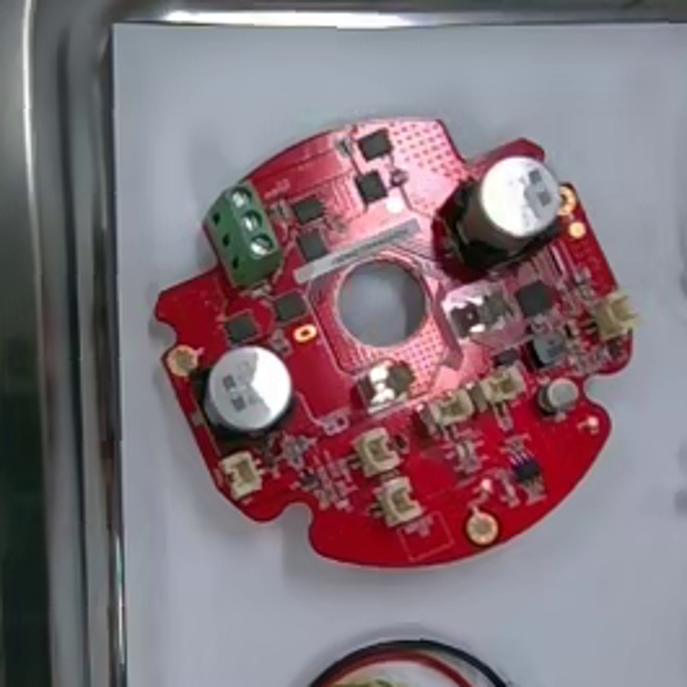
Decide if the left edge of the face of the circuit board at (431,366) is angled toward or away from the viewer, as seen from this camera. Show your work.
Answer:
Normal (right, down, forward): [0.18, -0.21, -0.96]
Result: Toward the viewer.
